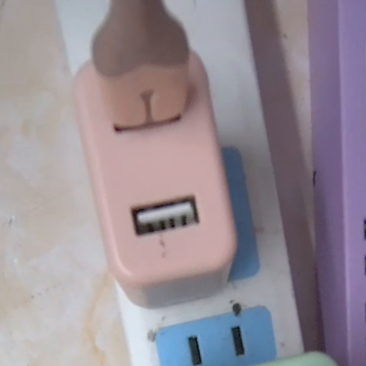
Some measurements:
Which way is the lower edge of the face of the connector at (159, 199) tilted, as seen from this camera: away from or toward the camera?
Toward the camera
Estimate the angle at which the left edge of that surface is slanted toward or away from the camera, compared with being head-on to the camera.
3 deg away from the camera
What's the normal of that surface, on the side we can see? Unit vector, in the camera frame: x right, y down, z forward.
(0.00, -0.22, -0.97)
